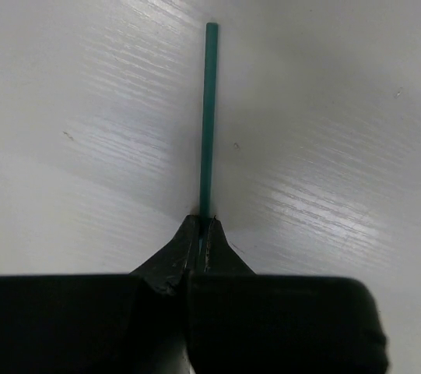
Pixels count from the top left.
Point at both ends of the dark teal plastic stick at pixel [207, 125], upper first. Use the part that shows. [212, 22] and [204, 217]
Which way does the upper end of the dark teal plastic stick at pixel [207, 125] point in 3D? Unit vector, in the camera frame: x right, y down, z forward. (0.04, -0.85, -0.52)
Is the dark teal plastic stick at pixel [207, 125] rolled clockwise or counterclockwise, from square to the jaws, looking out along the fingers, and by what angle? 3° clockwise
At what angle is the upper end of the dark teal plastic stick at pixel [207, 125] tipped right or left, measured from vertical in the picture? 2° right
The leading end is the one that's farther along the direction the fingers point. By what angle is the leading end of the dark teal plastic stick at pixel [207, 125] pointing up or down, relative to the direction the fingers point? 71° up
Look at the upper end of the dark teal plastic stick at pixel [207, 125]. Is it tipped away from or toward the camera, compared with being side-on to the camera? Toward
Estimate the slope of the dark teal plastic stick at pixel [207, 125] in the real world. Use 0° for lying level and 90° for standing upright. 0°
